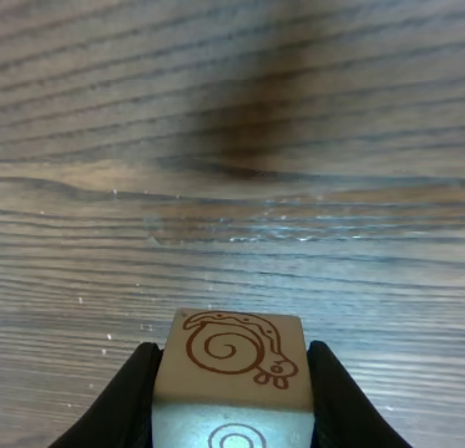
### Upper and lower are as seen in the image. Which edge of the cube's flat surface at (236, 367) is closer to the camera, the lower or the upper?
lower

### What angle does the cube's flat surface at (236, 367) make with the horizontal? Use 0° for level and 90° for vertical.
86°

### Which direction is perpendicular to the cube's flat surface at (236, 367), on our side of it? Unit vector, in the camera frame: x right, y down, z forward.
x=0.04, y=-0.92, z=-0.39

